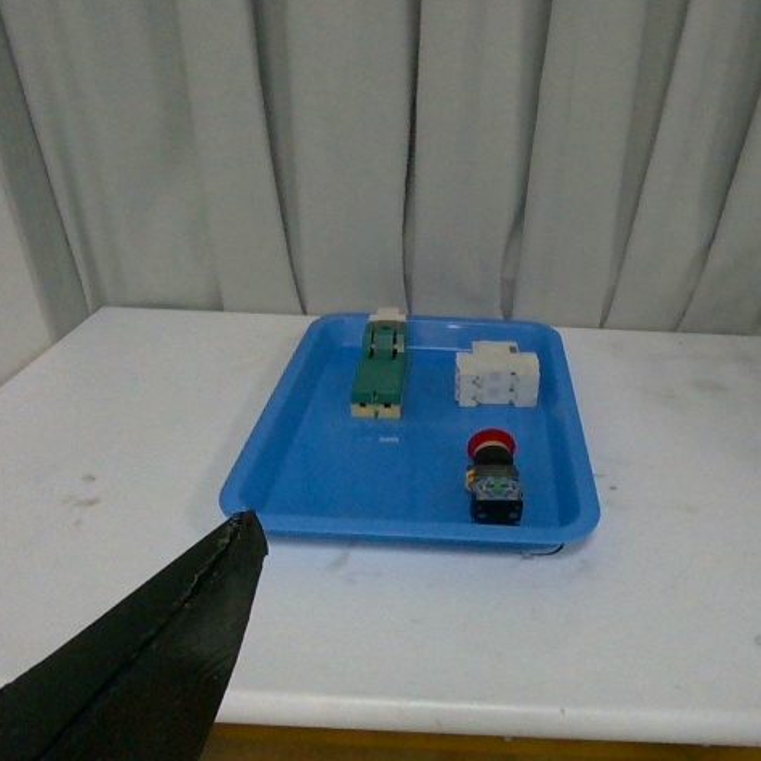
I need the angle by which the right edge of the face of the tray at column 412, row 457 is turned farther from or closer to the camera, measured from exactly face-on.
2° closer to the camera
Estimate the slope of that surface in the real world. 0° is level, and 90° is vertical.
0°
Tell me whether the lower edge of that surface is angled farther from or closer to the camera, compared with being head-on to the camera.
closer to the camera
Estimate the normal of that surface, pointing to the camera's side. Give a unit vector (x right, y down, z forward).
[-0.04, -0.85, -0.52]
